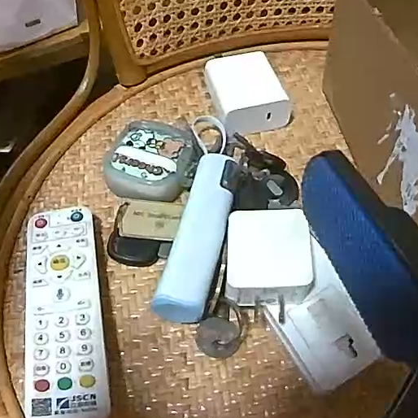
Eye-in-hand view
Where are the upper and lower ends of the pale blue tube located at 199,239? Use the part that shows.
222,154 and 174,323
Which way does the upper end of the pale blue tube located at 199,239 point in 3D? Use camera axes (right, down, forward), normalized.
[0.20, -0.81, 0.56]
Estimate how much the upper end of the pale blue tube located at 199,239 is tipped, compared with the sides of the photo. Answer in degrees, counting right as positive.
16
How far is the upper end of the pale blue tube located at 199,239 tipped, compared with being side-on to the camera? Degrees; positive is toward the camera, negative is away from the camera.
-31
